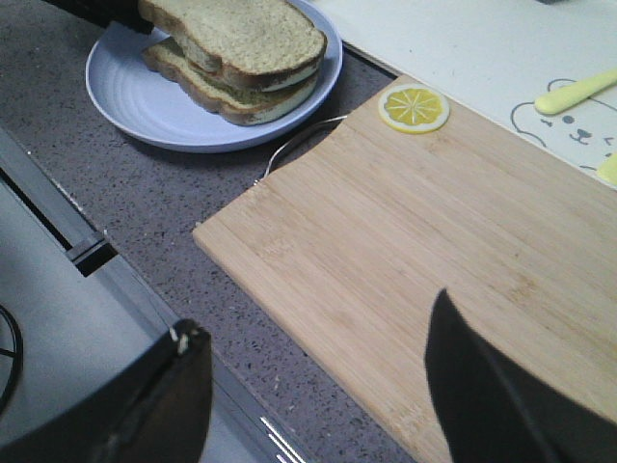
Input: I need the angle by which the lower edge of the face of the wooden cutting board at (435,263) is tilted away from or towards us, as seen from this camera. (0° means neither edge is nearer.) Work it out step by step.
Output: Normal (right, down, forward): x=-0.01, y=-0.56, z=-0.83
Result: Towards us by 31 degrees
